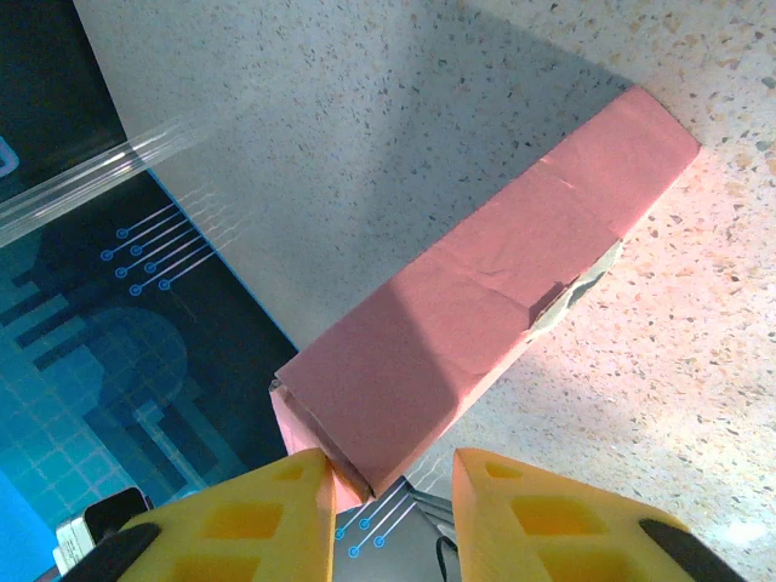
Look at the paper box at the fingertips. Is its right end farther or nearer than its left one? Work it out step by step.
Ends: right (667, 111); left (303, 467)
Axis, left to right (right, down, forward): x=0.70, y=-0.61, z=0.37
Result: farther

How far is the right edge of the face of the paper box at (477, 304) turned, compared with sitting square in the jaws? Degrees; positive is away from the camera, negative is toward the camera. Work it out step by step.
Normal (right, down, forward): x=0.11, y=-0.42, z=-0.90
Line between the fingertips: x=1.00, y=-0.01, z=-0.01
Result: 7

